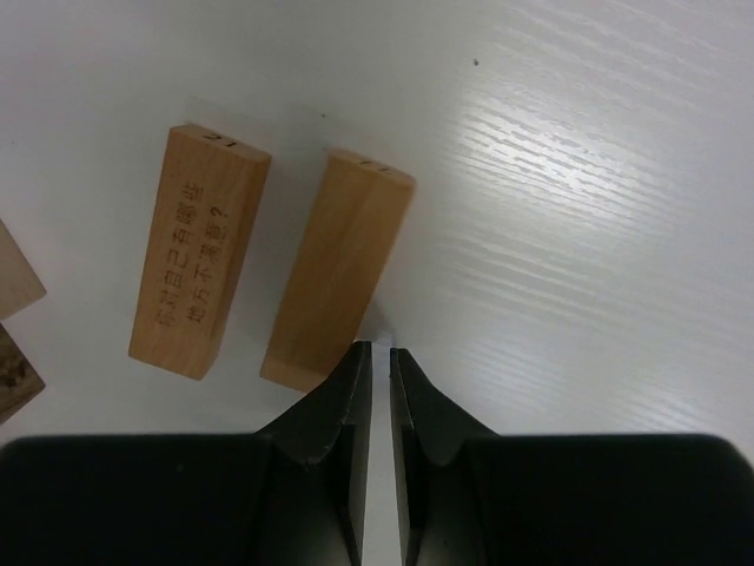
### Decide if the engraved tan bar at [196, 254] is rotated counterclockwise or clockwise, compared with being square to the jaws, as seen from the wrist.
Clockwise

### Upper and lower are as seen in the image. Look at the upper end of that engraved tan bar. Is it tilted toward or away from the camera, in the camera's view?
Toward the camera

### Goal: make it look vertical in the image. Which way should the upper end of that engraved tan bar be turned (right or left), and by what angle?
Turn it left by 11 deg

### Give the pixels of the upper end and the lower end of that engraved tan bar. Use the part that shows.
[221, 132] and [172, 376]

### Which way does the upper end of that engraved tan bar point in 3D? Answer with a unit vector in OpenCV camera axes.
(0.32, -0.87, -0.37)

